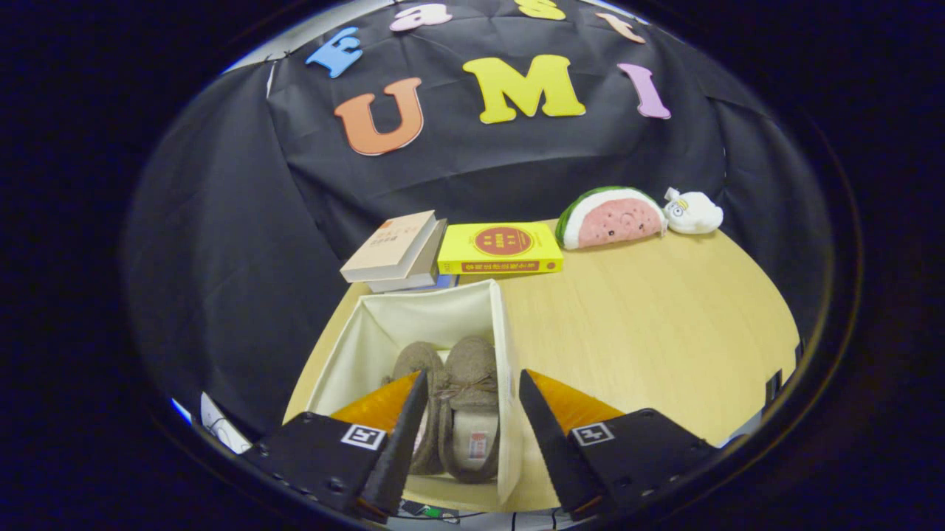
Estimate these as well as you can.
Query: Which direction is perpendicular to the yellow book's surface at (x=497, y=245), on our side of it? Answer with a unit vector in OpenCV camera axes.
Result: [-0.05, -0.77, -0.64]
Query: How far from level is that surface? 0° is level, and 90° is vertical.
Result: 10°
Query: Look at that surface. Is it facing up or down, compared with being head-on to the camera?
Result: up
